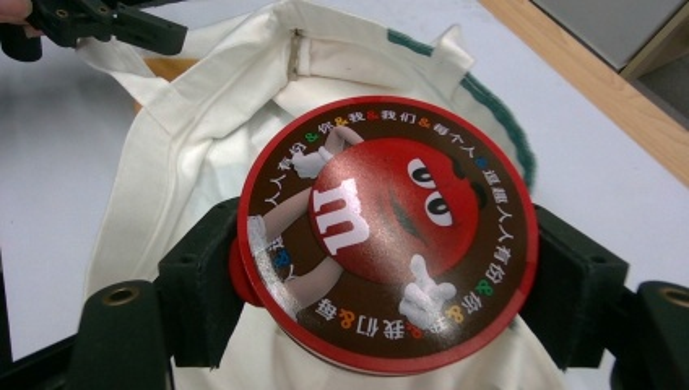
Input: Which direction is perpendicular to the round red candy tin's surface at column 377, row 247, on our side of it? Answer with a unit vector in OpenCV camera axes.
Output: [0.02, -0.43, -0.90]
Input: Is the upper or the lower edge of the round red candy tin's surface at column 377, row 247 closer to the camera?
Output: Lower
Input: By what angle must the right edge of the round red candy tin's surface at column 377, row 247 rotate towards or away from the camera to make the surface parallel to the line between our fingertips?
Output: Turn it 1 deg towards the camera
